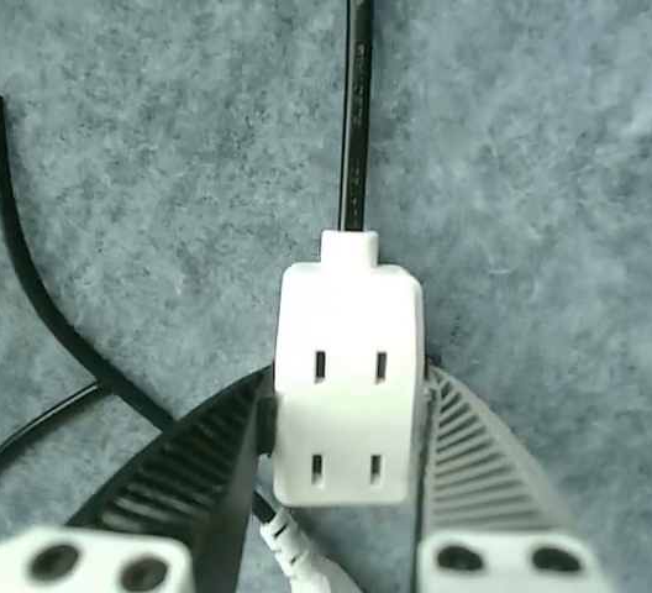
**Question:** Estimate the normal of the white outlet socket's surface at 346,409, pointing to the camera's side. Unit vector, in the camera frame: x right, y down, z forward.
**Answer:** (-0.03, 0.17, -0.99)

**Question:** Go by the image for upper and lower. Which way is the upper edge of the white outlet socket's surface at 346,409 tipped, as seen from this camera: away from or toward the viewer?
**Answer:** toward the viewer

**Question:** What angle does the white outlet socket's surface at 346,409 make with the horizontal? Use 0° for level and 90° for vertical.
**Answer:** 6°

